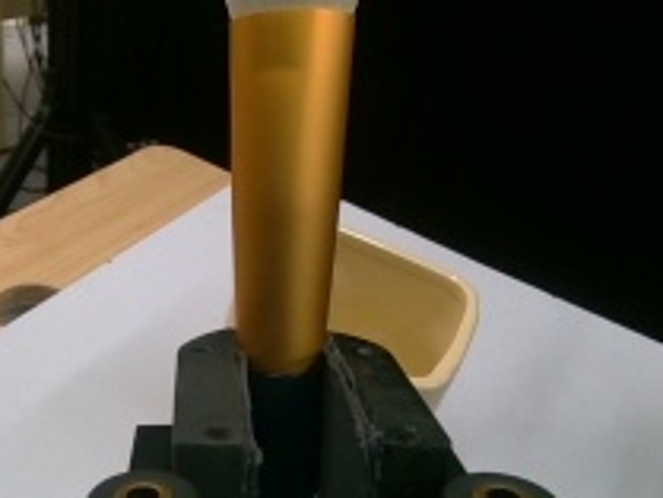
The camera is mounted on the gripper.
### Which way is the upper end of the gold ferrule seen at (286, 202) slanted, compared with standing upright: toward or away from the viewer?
away from the viewer

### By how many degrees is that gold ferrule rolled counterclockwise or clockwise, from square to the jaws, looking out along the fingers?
clockwise by 1 deg

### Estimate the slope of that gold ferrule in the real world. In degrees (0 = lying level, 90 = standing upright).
73 deg

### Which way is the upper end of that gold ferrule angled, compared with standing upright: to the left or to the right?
to the left

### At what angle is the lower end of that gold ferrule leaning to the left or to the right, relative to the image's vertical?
to the left by 4 deg

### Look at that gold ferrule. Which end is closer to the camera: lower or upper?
the upper end

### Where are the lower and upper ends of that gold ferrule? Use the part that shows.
(274, 373) and (298, 10)

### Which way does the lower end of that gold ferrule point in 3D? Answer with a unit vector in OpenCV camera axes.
(-0.08, 0.95, 0.31)

